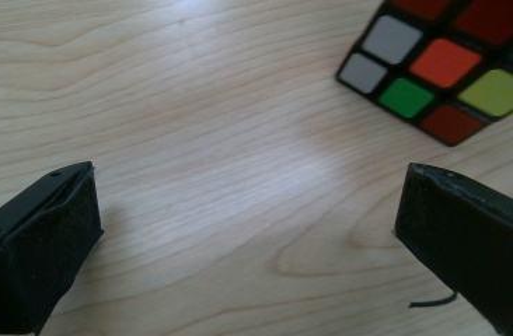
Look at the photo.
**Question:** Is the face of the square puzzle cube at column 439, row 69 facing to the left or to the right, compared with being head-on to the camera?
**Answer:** Left

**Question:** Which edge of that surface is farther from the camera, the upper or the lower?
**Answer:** Lower

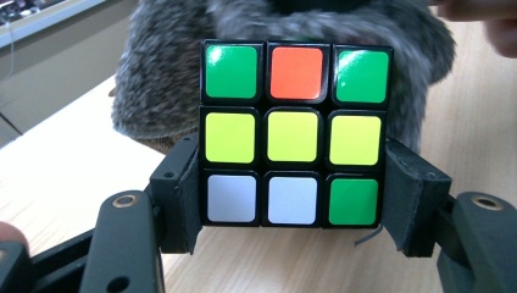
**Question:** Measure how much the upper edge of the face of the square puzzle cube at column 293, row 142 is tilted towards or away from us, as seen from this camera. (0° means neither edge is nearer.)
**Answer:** 7° towards

